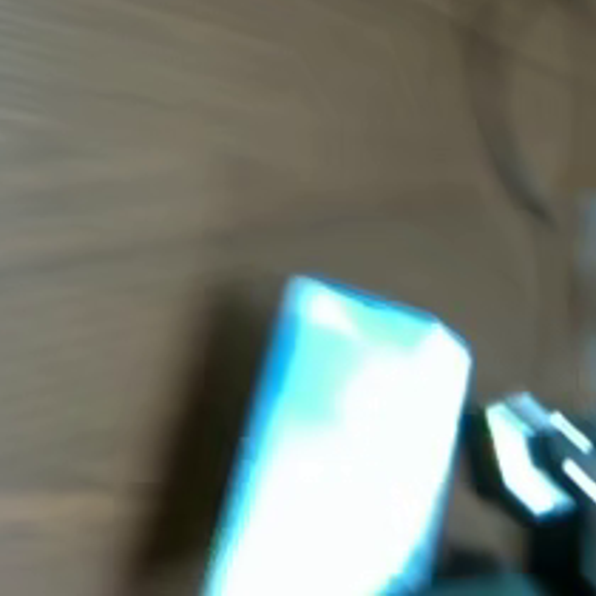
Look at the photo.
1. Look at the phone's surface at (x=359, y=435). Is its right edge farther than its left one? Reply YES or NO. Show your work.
Normal (right, down, forward): x=0.48, y=-0.07, z=-0.88
Result: YES
